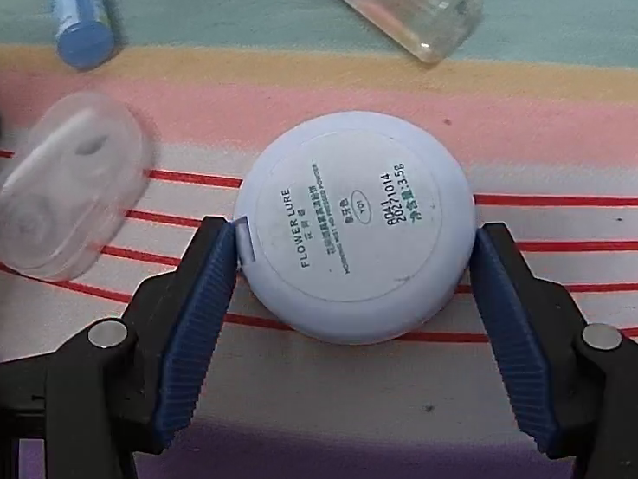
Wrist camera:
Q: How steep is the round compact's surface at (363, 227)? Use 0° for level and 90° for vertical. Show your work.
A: Normal (right, down, forward): [-0.12, -0.23, -0.96]
Up: [-0.11, -0.23, -0.97]
Result: 0°
